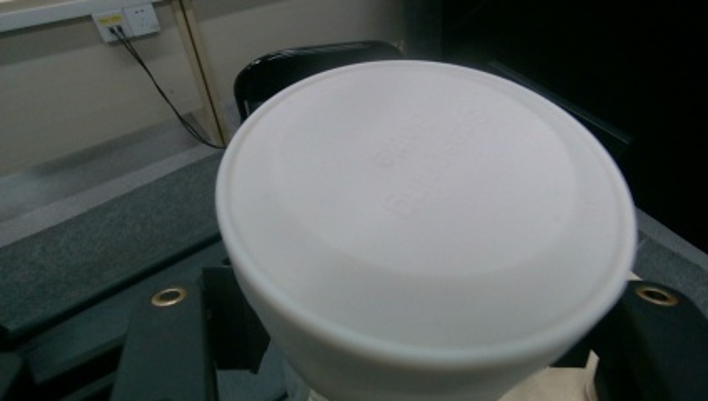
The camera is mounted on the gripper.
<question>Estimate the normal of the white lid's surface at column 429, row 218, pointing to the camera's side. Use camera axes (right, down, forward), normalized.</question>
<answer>(0.01, -0.59, -0.81)</answer>
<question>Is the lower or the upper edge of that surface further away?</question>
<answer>the upper edge</answer>
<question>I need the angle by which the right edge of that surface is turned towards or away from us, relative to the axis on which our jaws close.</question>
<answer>away from us by 1 degree</answer>
